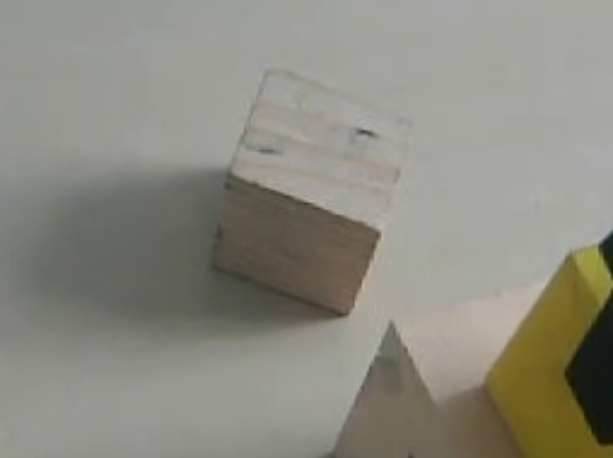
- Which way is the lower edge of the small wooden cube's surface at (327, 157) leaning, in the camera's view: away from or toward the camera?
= toward
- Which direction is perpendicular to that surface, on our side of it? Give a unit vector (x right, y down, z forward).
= x=0.19, y=-0.60, z=-0.77
